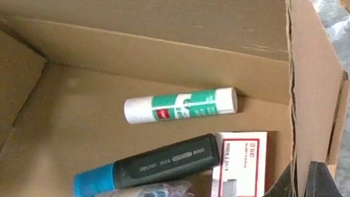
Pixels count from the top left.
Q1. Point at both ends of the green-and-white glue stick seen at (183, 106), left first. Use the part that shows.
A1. (124, 113) and (237, 99)

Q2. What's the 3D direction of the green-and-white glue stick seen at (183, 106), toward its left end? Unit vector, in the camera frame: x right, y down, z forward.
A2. x=-0.93, y=0.12, z=0.35

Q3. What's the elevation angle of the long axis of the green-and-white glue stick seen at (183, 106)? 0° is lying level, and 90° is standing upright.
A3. 1°

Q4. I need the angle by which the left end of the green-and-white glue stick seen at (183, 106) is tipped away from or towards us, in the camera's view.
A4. away by 20°

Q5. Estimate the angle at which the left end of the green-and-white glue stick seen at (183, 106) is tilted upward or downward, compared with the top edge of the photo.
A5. down by 7°

